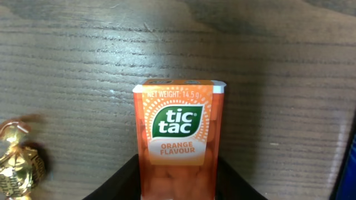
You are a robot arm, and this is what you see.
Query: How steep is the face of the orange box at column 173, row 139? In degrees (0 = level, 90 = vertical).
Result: 2 deg
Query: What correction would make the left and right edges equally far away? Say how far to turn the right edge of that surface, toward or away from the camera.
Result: 0 deg
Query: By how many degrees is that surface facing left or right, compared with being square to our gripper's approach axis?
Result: right by 4 deg
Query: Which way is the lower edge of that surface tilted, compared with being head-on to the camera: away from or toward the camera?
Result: away from the camera
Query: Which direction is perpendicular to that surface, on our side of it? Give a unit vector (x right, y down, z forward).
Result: x=0.02, y=0.22, z=-0.98
